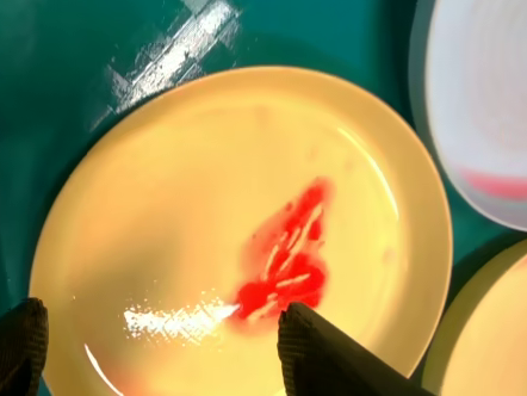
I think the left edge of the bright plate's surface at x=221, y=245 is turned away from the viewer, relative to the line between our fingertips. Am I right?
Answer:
no
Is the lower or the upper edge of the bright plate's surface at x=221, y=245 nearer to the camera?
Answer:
upper
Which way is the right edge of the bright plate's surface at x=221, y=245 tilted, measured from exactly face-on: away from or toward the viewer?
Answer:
away
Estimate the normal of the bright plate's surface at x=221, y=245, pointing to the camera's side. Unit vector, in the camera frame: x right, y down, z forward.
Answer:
x=0.40, y=0.25, z=-0.88
